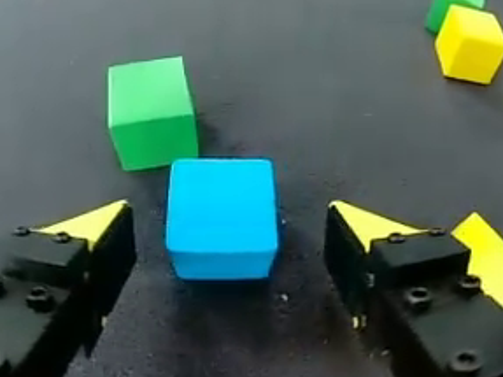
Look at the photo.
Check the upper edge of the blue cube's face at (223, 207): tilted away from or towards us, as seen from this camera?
away
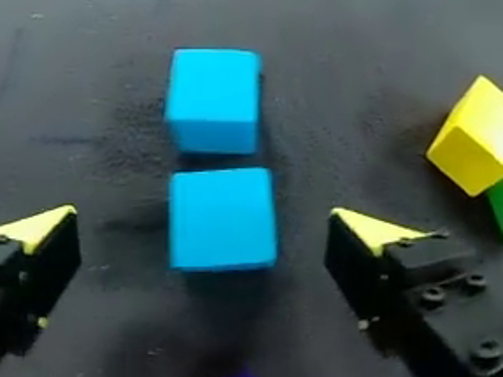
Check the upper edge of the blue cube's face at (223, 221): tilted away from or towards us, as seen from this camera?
away
